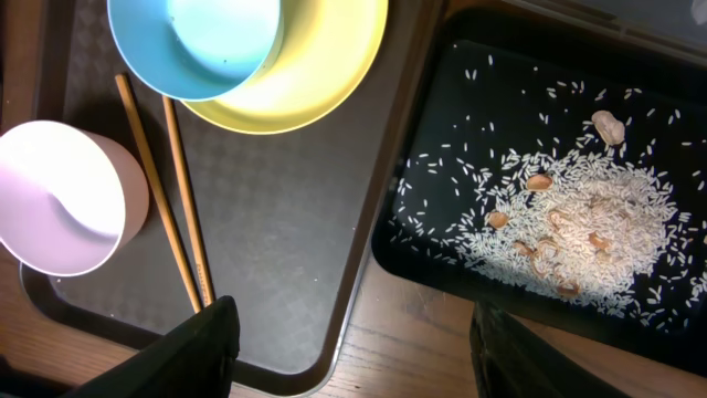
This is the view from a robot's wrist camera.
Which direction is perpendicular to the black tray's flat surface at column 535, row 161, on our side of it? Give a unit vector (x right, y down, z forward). x=-0.11, y=0.17, z=-0.98
